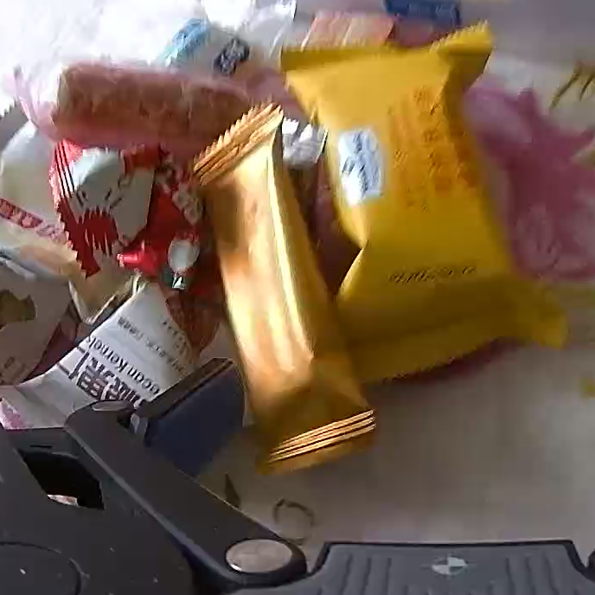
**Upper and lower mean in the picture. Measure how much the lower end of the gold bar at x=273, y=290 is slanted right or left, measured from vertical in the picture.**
Right by 15°

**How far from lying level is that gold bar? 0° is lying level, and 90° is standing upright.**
12°

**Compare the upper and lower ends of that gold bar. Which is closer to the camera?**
The lower end

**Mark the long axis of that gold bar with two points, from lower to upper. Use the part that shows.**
x=324, y=461 and x=232, y=117

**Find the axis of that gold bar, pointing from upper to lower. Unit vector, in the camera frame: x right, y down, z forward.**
x=0.26, y=0.93, z=-0.24

